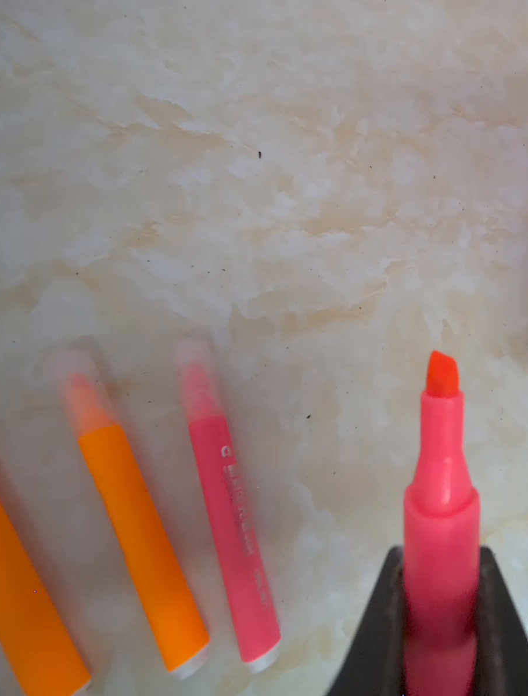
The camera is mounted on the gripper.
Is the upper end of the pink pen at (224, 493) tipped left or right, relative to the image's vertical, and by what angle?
Left by 14 deg
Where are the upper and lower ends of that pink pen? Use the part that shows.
(185, 337) and (267, 667)
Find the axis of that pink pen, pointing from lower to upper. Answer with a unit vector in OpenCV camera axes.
x=-0.26, y=-0.90, z=0.34
